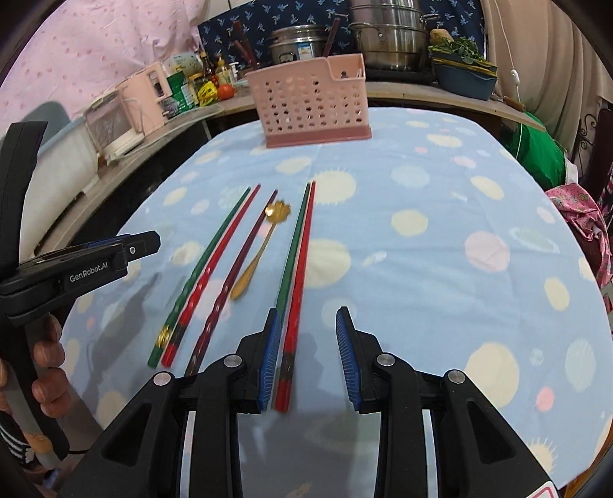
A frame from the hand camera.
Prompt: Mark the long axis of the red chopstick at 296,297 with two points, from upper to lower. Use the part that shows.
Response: 313,181 and 281,412

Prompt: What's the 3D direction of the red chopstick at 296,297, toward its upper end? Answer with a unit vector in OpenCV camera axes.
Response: [0.10, -0.73, 0.67]

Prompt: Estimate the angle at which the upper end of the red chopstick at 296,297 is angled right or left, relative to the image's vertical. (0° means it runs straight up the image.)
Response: right by 8°

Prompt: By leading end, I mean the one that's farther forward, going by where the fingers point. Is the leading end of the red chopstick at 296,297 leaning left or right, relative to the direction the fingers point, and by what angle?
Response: right by 7°

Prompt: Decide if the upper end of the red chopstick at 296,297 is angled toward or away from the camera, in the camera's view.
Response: away

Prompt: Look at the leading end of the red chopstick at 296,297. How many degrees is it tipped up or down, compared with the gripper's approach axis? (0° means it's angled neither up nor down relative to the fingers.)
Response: up by 35°

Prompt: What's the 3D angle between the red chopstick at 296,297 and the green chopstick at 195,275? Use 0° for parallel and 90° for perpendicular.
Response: 9°

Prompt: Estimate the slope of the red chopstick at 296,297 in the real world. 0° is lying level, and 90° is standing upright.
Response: 0°

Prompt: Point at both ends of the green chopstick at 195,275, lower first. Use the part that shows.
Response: 150,367 and 250,187

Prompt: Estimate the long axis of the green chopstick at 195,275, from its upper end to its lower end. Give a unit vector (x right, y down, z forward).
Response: [-0.24, 0.74, -0.63]

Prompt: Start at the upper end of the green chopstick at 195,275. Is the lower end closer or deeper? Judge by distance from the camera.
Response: closer

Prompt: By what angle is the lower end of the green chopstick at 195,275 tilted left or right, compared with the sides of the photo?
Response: left by 29°

